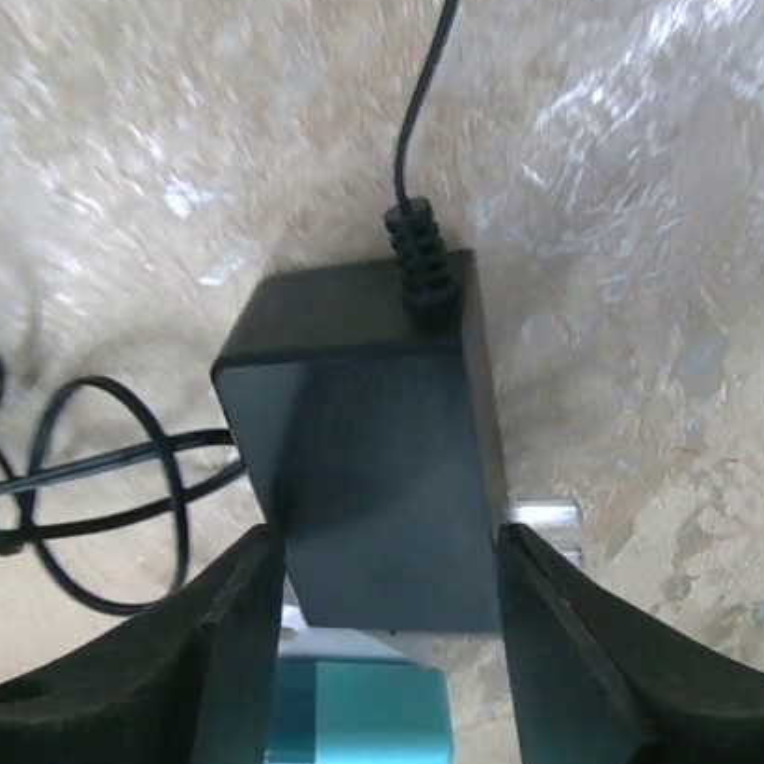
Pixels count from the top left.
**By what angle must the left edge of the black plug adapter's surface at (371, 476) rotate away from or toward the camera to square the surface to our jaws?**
Turn it 8° toward the camera.

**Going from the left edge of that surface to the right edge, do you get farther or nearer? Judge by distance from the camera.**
Nearer.

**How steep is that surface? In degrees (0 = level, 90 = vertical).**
11°.

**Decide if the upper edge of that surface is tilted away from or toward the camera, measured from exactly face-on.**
Toward.

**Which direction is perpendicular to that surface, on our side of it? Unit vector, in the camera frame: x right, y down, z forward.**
(-0.16, 0.54, -0.83)

